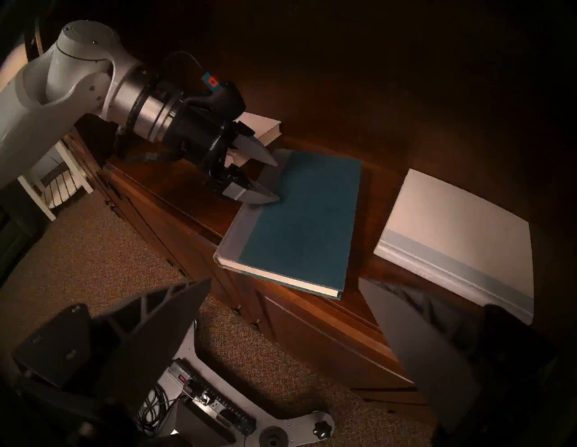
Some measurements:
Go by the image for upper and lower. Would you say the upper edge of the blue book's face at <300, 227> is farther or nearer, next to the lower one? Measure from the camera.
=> Farther
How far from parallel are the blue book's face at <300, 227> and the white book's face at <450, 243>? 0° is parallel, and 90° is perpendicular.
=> 1 degree
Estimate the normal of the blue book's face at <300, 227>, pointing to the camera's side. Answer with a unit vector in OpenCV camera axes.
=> (-0.03, -0.62, -0.78)
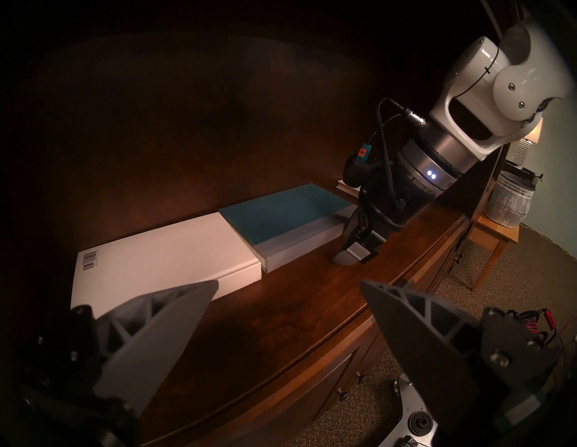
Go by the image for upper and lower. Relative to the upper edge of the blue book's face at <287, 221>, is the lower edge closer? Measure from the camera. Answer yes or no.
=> Yes
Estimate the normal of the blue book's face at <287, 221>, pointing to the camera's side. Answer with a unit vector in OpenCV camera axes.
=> (0.06, -0.83, -0.55)
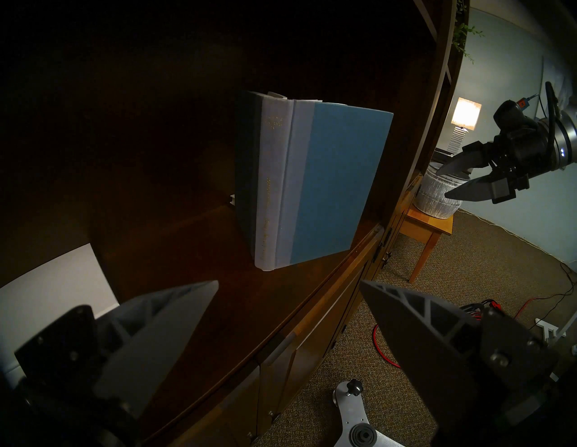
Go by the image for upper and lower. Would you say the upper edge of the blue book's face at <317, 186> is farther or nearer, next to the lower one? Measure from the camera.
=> Nearer
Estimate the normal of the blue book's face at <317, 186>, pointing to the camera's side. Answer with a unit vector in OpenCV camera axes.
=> (0.43, 0.55, -0.72)
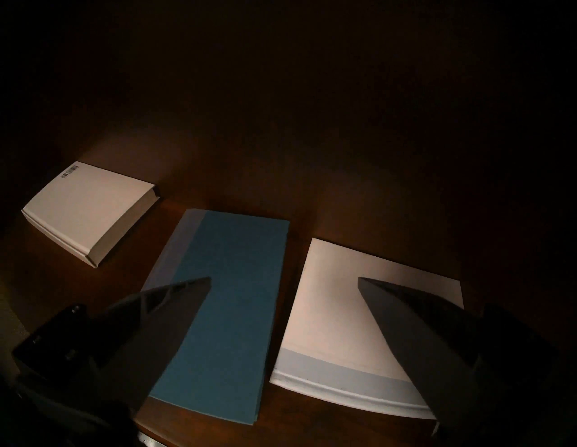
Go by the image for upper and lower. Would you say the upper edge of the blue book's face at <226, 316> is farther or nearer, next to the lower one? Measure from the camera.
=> Farther
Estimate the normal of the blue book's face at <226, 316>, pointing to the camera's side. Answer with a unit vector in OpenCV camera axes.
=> (0.09, -0.65, -0.76)
